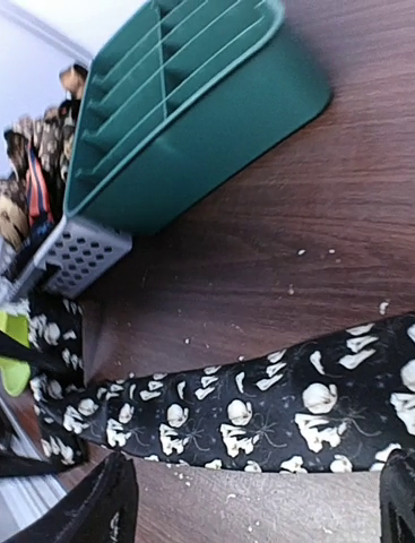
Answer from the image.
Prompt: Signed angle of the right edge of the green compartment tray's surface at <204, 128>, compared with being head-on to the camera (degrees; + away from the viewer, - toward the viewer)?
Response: 15

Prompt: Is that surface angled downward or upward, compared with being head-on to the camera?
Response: downward

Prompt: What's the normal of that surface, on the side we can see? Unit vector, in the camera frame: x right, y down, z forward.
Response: [0.22, 0.86, -0.45]

